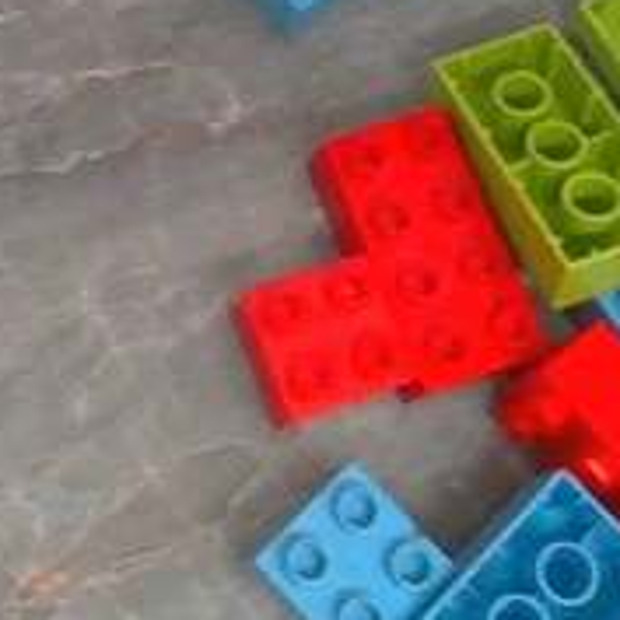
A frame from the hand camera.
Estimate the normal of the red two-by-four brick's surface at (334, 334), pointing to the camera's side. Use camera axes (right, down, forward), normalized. x=0.19, y=-0.20, z=-0.96
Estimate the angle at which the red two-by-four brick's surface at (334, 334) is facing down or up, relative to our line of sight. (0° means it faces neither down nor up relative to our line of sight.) Up by 11 deg.
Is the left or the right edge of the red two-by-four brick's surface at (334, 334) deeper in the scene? Right.
